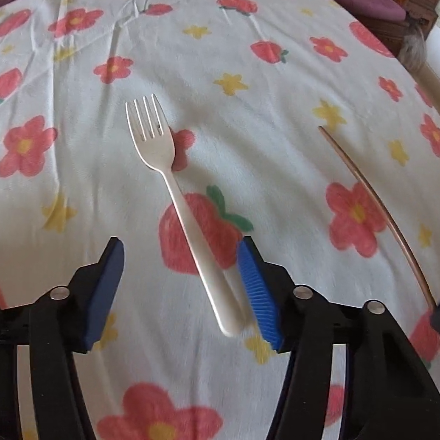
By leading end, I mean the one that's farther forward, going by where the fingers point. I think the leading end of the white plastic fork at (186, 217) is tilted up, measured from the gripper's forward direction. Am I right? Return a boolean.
true
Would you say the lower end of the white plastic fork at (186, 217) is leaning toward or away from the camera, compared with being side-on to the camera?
toward
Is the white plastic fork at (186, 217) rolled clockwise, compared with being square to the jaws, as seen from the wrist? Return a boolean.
false
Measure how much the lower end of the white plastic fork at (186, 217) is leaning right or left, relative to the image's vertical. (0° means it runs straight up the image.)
24 degrees right
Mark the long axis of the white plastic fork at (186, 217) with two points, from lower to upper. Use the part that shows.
(238, 334) and (135, 99)
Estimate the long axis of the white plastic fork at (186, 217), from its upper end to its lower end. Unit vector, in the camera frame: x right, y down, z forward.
(0.42, 0.88, -0.21)
